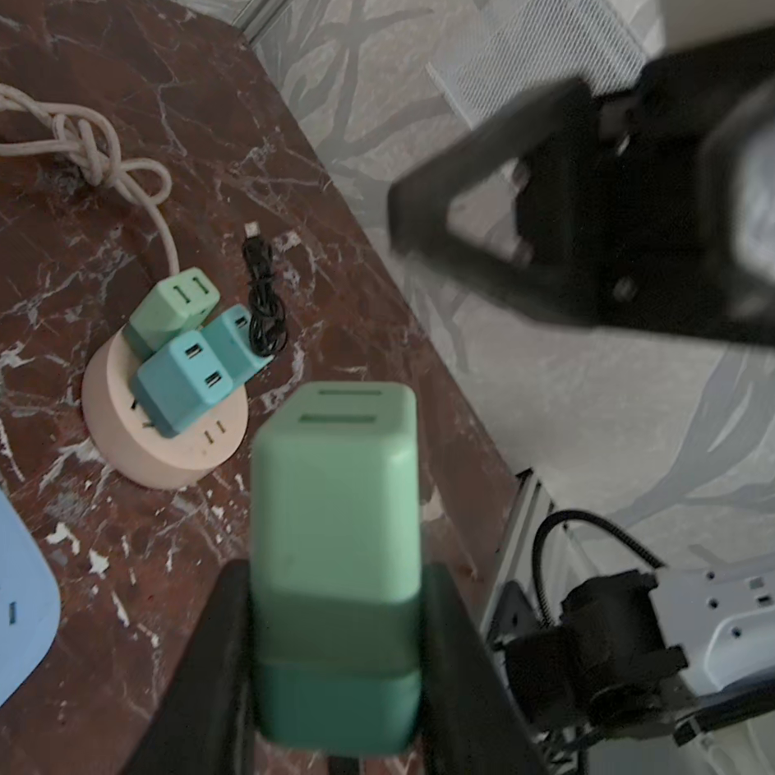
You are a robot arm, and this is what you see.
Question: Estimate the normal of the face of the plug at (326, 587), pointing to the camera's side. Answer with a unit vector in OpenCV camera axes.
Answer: x=-0.03, y=0.10, z=-0.99

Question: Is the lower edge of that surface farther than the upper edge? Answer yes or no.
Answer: yes

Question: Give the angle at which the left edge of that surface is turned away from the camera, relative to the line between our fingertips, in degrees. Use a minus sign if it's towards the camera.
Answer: 6

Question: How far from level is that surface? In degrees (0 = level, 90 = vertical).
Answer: 65 deg

